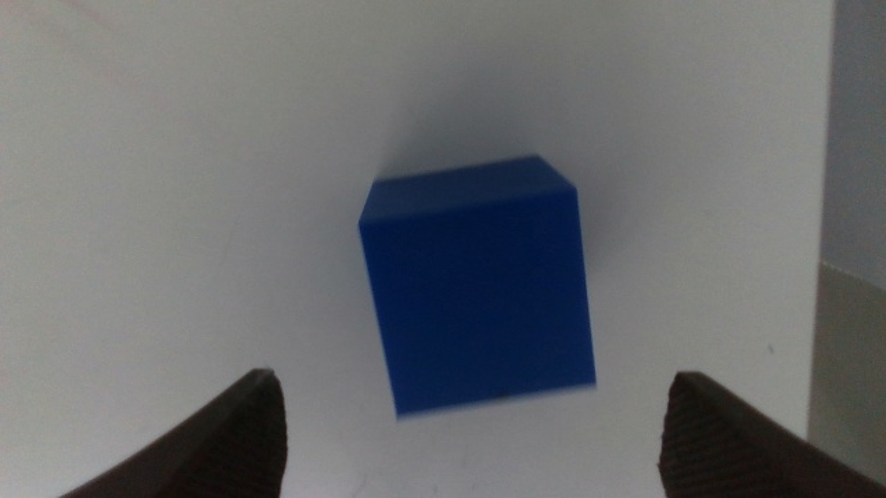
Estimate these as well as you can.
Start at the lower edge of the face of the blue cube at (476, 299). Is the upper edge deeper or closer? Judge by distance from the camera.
closer
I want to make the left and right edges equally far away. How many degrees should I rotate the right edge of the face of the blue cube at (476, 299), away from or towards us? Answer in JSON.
{"turn": "towards", "degrees": 3}
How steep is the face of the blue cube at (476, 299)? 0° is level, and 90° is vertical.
3°
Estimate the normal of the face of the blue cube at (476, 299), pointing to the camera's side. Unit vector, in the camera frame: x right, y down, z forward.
x=0.00, y=0.25, z=-0.97
